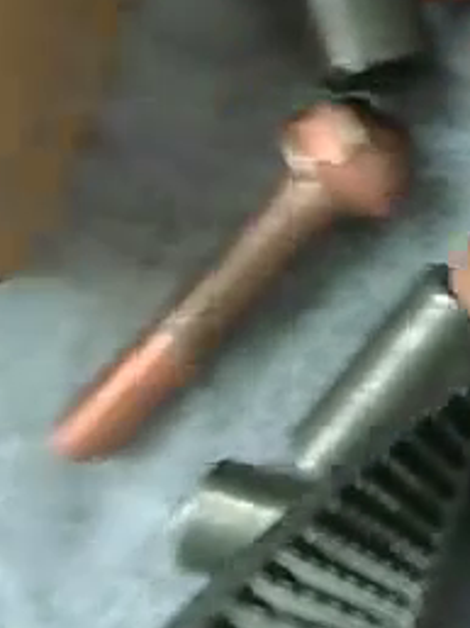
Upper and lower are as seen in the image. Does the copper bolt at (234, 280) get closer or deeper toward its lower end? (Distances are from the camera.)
Deeper
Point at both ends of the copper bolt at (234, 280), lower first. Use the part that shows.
(69, 460) and (384, 118)
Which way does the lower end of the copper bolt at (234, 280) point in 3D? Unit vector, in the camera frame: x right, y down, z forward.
x=-0.56, y=0.64, z=0.53
